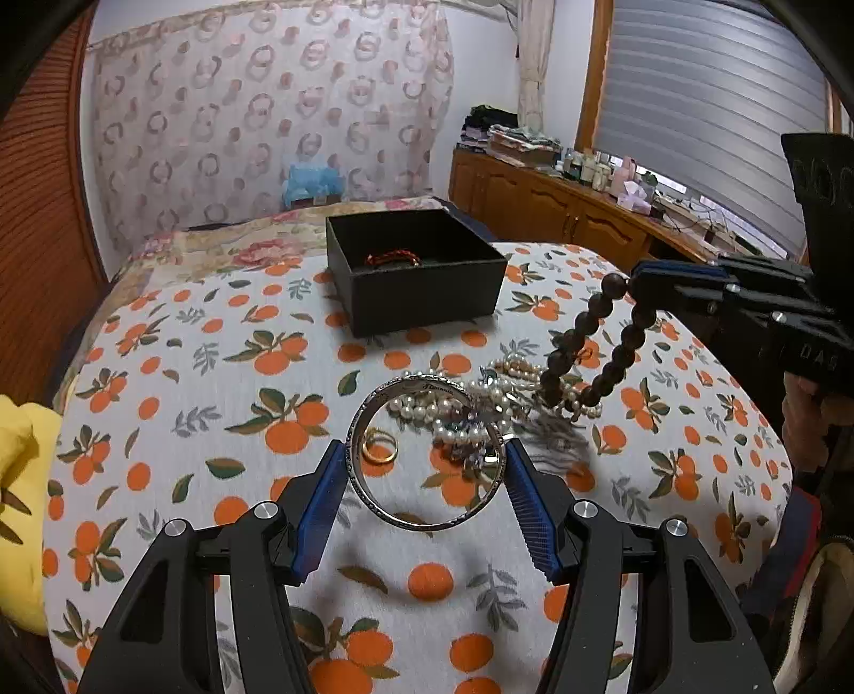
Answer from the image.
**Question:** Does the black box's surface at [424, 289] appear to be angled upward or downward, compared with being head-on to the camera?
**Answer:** Downward.

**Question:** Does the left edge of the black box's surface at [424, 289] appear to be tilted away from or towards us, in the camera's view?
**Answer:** Towards us.

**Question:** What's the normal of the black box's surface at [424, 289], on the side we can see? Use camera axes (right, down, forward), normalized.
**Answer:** [0.38, 0.66, -0.65]

